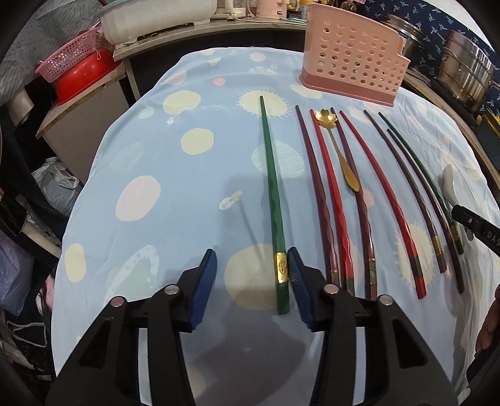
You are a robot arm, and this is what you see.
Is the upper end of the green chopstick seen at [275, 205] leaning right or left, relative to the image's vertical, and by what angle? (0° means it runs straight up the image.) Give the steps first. Ends: upper [260, 95]; lower [283, 314]
Result: 6 degrees left
